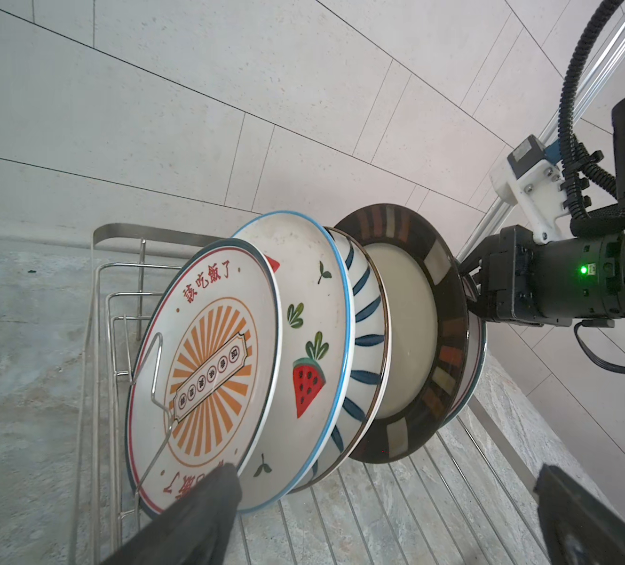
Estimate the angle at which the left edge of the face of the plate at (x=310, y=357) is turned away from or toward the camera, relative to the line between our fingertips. away from the camera by 36 degrees
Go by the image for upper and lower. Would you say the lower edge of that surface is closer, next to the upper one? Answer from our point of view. yes
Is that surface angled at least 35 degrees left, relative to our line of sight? yes
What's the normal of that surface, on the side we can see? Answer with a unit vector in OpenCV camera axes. (-0.74, -0.29, -0.61)
